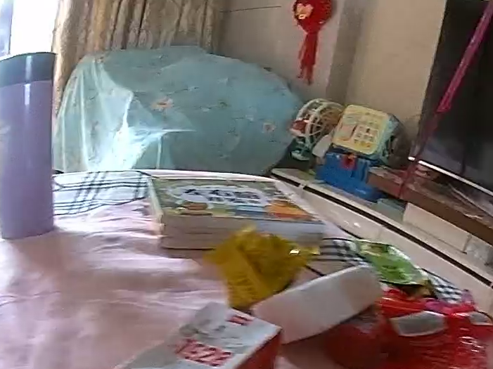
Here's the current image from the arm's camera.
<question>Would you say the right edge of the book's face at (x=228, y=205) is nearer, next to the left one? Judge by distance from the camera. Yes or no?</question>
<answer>No.</answer>
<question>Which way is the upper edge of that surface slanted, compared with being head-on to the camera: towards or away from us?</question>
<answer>Away.</answer>
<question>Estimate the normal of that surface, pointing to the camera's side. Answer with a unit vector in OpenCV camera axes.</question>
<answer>x=0.15, y=-0.97, z=-0.21</answer>
